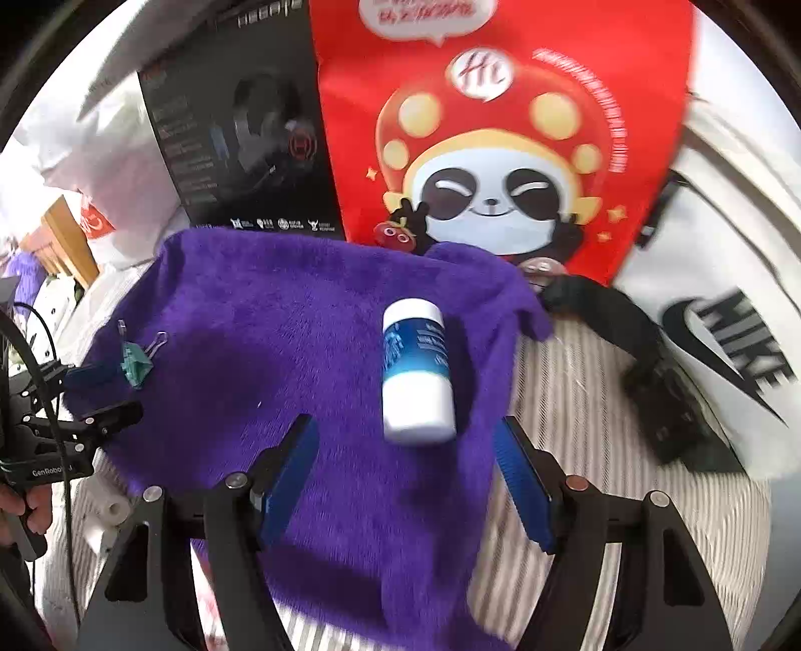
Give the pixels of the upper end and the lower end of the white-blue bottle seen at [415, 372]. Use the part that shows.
[409, 298] and [420, 445]
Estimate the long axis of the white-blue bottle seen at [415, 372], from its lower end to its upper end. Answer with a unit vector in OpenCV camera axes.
[-0.04, -0.81, 0.59]
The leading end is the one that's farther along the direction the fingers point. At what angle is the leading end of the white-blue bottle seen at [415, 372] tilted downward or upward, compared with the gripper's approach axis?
42° upward
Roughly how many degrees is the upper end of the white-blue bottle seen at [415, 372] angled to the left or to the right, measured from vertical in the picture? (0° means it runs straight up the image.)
4° to the left
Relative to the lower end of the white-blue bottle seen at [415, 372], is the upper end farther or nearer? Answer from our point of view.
farther
